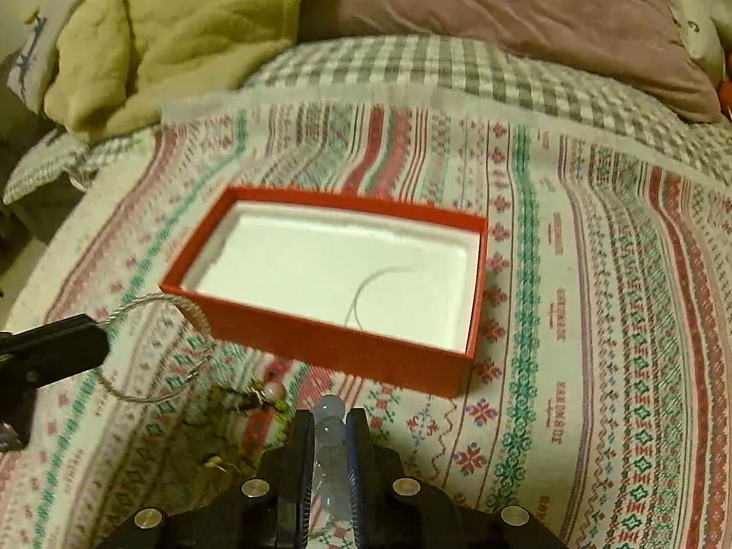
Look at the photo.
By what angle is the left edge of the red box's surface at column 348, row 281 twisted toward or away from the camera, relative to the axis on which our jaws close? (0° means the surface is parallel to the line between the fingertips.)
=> 8° away from the camera
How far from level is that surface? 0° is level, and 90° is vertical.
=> 2°
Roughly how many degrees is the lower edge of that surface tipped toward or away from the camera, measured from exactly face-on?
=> 35° toward the camera
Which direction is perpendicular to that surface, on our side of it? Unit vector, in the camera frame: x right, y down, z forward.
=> (-0.06, -0.59, -0.80)
